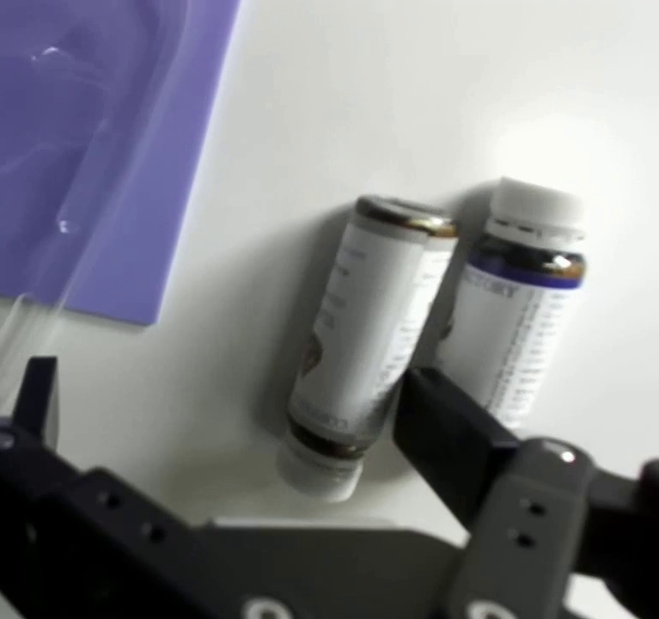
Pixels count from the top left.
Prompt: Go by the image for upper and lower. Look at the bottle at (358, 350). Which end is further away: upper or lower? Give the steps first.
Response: Ends: lower (310, 495); upper (408, 201)
Axis, upper to lower (right, down, forward): x=-0.26, y=0.92, z=0.29
Result: the lower end

